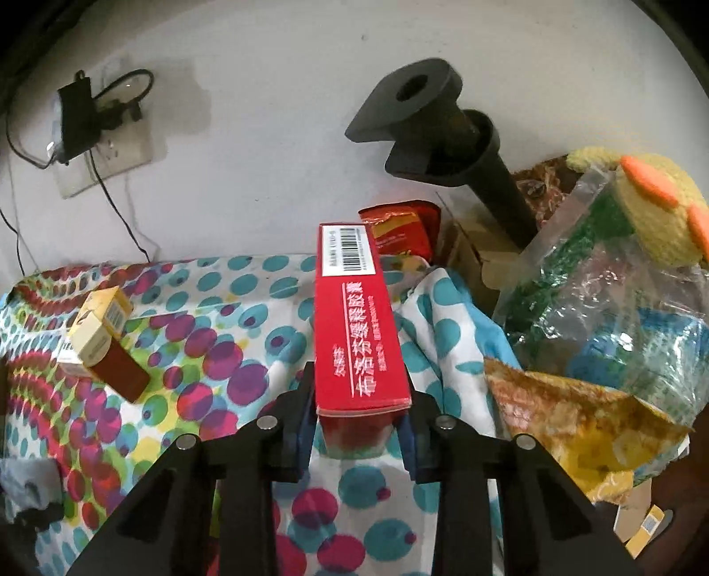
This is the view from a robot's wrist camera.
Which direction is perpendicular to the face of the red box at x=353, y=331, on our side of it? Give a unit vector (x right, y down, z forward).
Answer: [0.02, -0.72, -0.70]
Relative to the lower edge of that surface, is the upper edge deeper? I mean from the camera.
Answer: yes
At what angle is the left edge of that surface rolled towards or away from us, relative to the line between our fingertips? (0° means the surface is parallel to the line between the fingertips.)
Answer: 1° towards
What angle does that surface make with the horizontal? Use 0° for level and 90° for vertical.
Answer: 1°
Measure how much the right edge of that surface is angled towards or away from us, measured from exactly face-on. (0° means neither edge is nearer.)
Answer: 1° away
